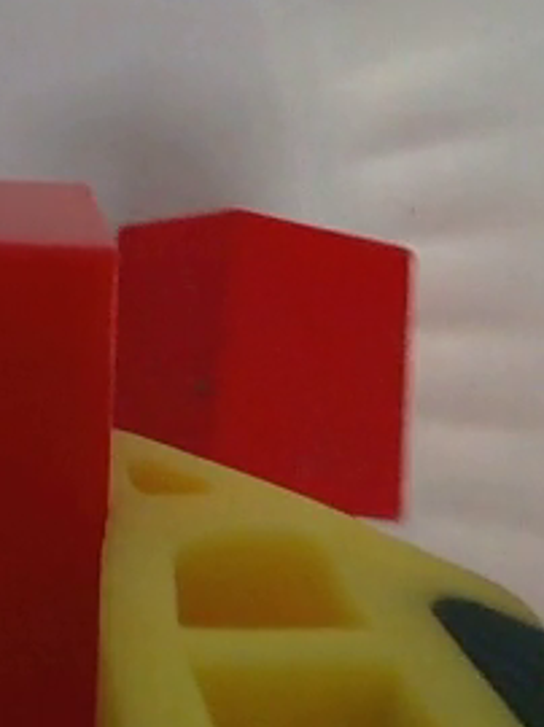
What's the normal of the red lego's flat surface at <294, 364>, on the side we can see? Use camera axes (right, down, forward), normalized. x=0.59, y=0.01, z=-0.81
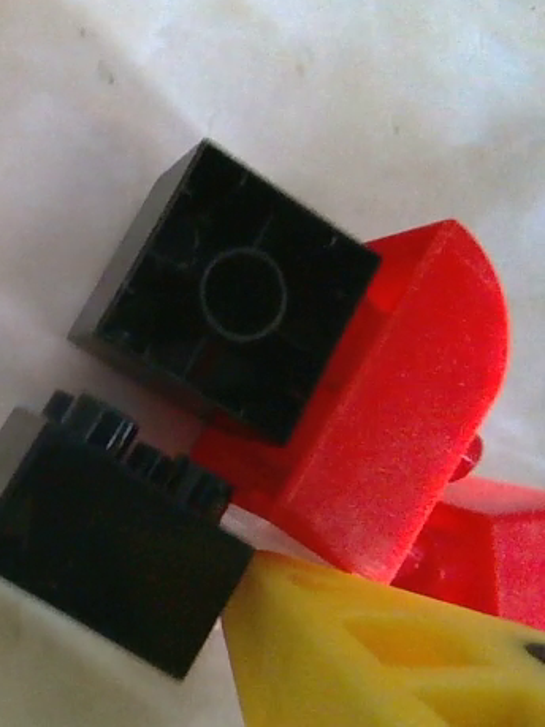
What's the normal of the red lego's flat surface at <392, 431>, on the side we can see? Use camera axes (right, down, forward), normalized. x=0.45, y=-0.04, z=-0.89
